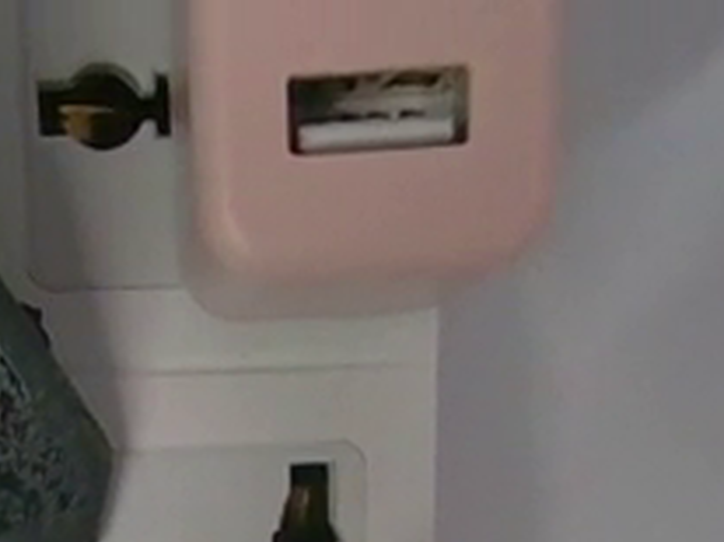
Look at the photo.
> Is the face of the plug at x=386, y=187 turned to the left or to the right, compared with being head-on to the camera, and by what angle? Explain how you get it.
Normal (right, down, forward): [0.17, -0.09, -0.98]
Result: right by 10°
